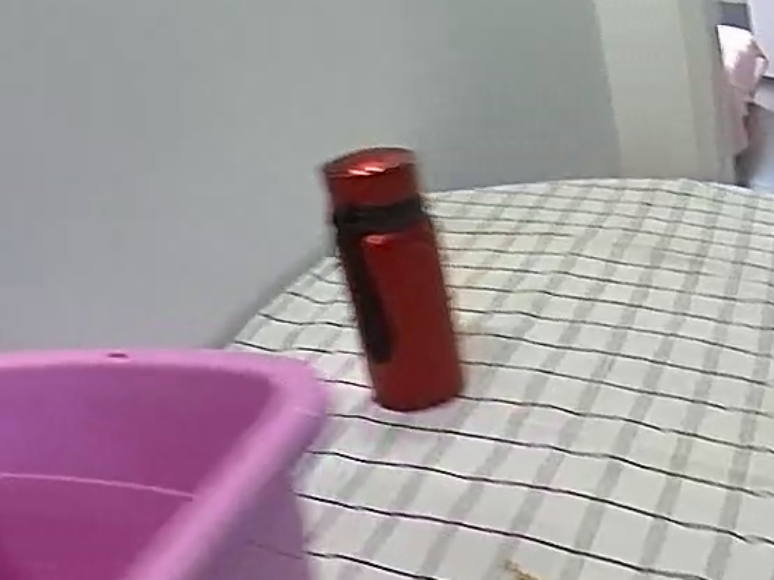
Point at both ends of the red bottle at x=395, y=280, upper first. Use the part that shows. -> x=361, y=150 and x=425, y=411
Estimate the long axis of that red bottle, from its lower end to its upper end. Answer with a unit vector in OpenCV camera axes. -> x=-0.20, y=-0.91, z=-0.36
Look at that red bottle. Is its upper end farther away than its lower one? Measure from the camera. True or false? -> false
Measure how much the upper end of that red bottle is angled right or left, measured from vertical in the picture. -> 14° left
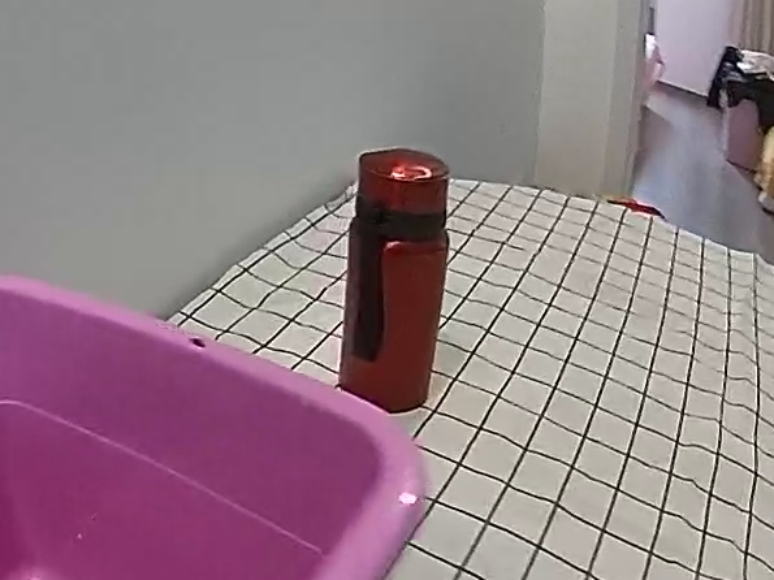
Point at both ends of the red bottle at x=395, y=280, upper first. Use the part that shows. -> x=402, y=148 and x=381, y=411
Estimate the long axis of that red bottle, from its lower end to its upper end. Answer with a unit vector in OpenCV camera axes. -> x=0.09, y=-0.90, z=-0.43
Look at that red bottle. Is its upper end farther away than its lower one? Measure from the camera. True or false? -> false
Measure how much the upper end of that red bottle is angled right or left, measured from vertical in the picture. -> 5° right
